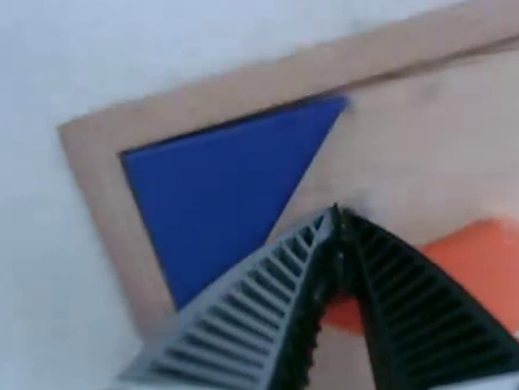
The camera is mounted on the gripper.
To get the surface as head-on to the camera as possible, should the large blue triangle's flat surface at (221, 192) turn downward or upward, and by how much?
Turn it upward by 23 degrees
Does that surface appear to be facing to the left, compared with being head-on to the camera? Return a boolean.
True
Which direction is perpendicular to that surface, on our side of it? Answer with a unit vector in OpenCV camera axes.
[-0.08, 0.40, -0.91]
